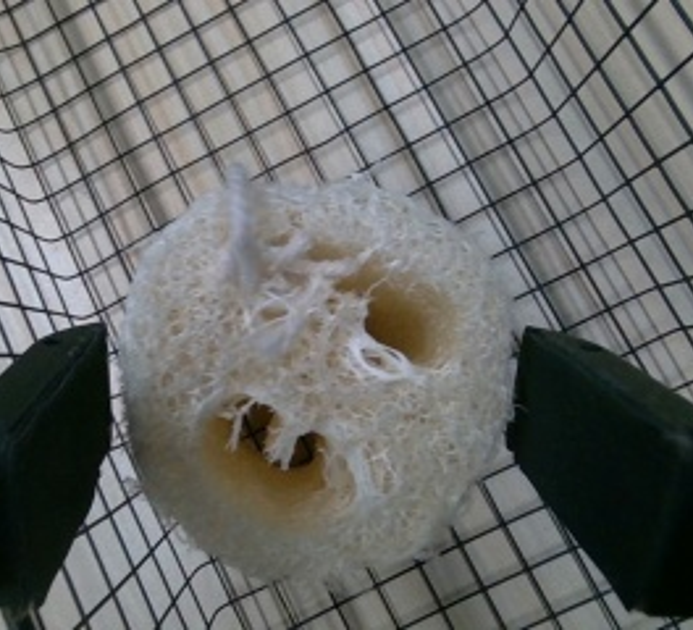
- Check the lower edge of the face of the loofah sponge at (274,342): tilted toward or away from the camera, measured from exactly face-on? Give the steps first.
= Normal (right, down, forward): x=0.20, y=0.14, z=-0.97
Result: Away
